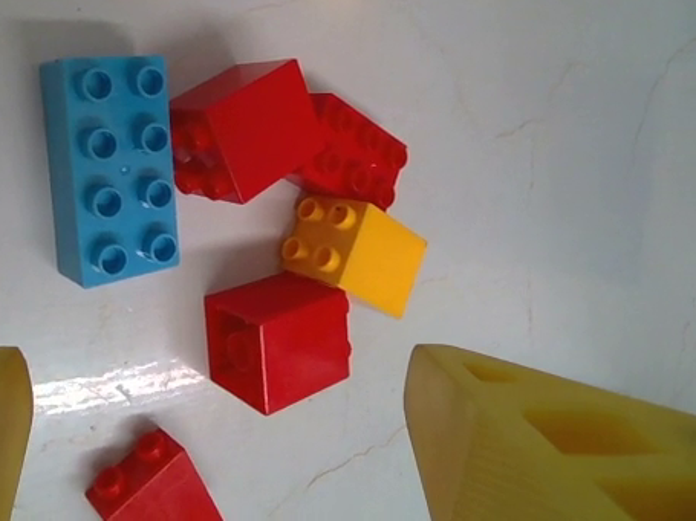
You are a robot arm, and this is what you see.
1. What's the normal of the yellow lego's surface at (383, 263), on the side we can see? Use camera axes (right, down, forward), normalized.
x=0.72, y=0.18, z=-0.67
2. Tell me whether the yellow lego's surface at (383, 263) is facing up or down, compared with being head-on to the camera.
down
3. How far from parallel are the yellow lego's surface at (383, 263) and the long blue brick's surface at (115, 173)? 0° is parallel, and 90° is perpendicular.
1°
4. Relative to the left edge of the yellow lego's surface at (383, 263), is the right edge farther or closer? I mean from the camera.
farther
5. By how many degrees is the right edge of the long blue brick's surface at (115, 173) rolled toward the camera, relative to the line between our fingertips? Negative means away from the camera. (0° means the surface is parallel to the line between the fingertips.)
-34
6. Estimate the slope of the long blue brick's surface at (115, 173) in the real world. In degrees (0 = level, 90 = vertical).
1°
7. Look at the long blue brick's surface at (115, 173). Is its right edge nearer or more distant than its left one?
more distant
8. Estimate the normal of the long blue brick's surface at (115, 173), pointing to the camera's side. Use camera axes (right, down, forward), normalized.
x=0.72, y=0.20, z=-0.66
